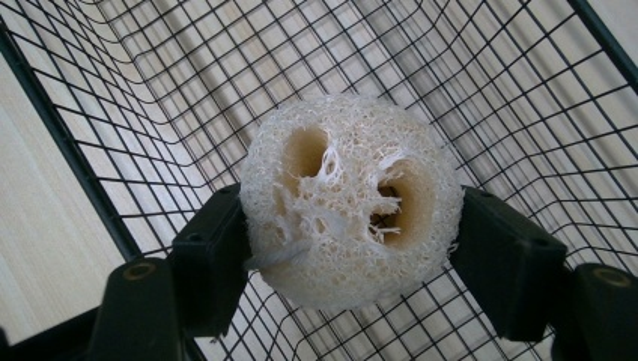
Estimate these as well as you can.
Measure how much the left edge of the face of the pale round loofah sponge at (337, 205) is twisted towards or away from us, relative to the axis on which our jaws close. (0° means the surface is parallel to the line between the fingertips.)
Towards us by 2 degrees
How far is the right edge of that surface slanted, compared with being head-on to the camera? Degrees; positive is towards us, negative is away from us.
-6
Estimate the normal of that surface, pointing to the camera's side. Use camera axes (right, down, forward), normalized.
[0.04, -0.17, -0.98]
